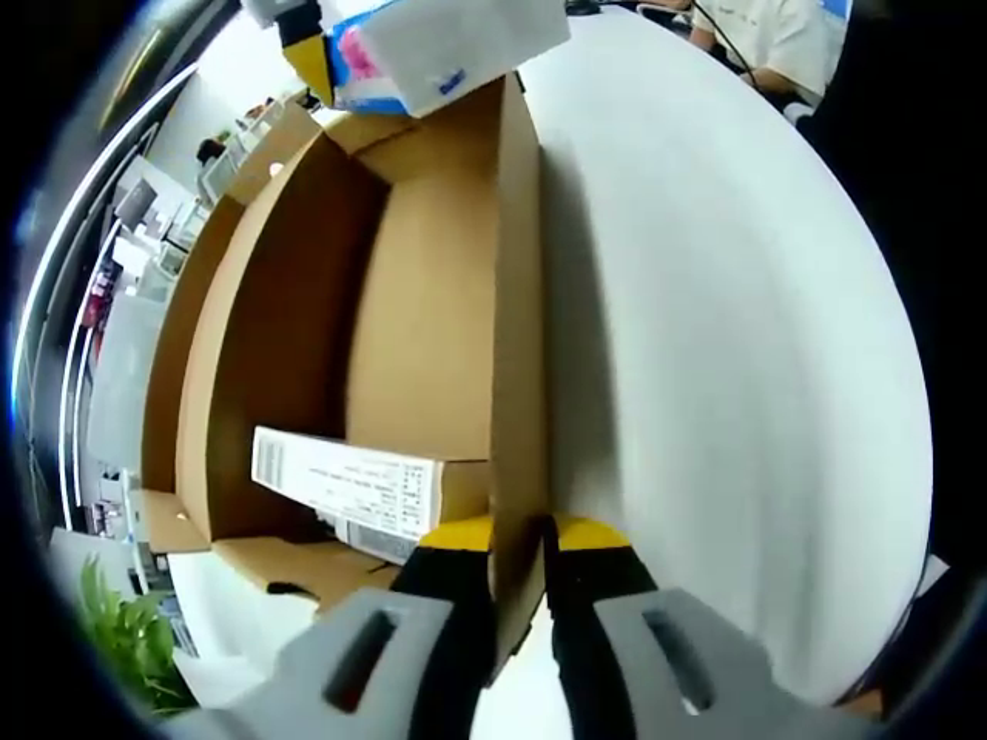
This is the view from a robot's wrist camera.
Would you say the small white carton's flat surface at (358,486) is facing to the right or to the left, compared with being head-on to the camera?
left
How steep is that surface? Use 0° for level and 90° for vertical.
1 degree
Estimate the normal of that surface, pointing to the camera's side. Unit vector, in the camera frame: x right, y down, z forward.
x=-0.30, y=-0.25, z=-0.92
